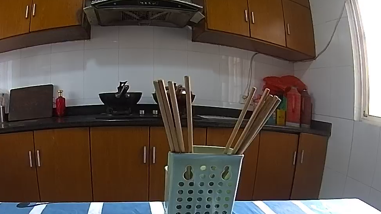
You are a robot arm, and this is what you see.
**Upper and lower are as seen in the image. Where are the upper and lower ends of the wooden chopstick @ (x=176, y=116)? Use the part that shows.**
(x=170, y=80) and (x=182, y=152)

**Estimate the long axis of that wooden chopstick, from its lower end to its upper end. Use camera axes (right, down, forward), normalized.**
[-0.11, -0.89, -0.44]

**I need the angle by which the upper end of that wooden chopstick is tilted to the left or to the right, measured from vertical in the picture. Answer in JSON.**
{"direction": "left", "degrees": 10}

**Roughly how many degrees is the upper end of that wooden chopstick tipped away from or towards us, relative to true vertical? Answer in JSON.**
{"direction": "towards", "degrees": 26}

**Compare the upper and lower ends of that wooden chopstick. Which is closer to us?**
The upper end

